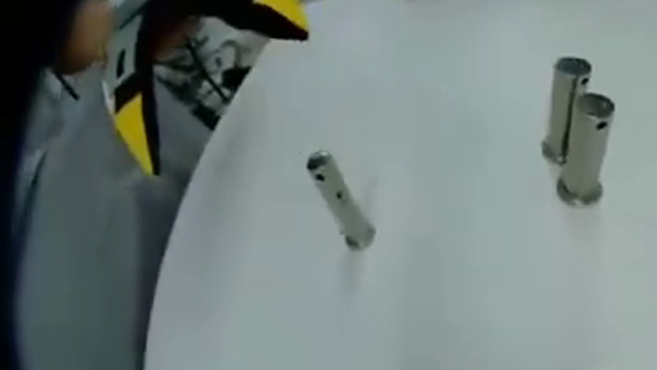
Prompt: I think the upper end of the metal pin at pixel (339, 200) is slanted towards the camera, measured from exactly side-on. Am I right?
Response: yes

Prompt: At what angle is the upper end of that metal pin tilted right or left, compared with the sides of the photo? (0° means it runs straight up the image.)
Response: 29 deg left

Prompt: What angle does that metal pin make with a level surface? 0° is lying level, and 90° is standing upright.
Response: 89 deg

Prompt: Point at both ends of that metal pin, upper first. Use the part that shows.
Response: (314, 153) and (366, 246)

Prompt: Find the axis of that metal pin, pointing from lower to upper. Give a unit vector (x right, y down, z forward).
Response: x=-0.40, y=-0.65, z=-0.65

